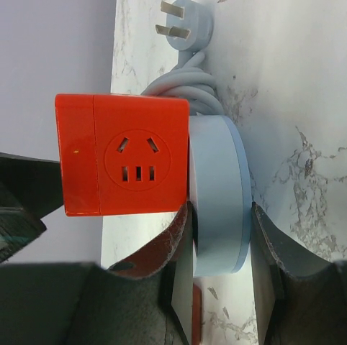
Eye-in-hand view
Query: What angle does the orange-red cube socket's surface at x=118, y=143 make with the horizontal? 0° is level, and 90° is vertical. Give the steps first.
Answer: Normal (right, down, forward): x=0.12, y=0.26, z=-0.96
Up: x=-0.90, y=0.03, z=-0.44
Result: 72 deg
